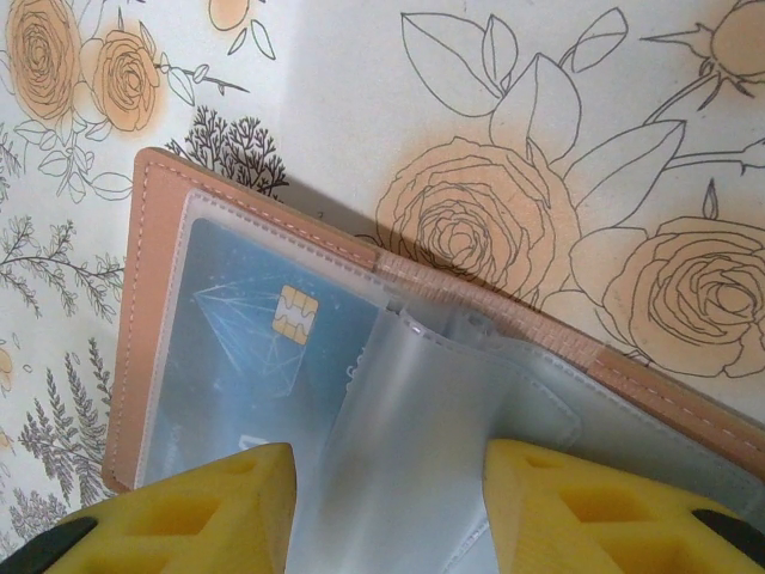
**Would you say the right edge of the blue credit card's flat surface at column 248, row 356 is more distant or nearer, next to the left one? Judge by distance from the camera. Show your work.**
Normal (right, down, forward): x=-0.37, y=0.28, z=-0.89
Result: Nearer

